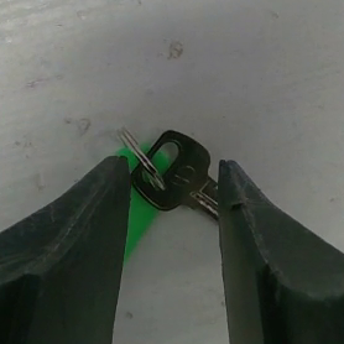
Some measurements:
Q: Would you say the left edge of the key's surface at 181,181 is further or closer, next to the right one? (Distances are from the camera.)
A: Closer.
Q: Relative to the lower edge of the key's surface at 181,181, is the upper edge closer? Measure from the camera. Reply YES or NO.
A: YES
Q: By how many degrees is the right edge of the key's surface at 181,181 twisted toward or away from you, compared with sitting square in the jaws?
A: 13° away.
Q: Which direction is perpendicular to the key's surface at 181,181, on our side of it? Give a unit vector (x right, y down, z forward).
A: x=0.18, y=0.26, z=-0.95
